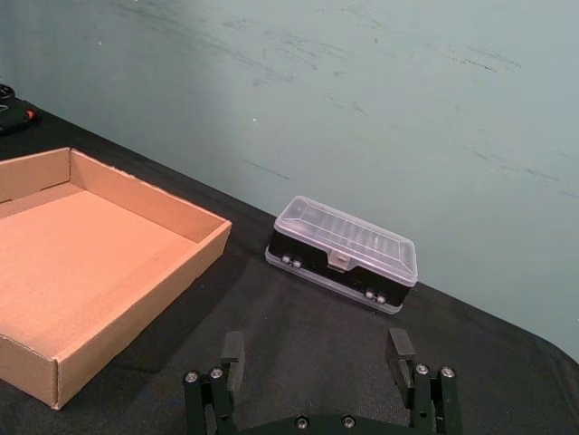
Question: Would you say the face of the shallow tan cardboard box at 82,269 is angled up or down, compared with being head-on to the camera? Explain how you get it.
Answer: Normal (right, down, forward): (0.31, -0.84, -0.44)
Result: up

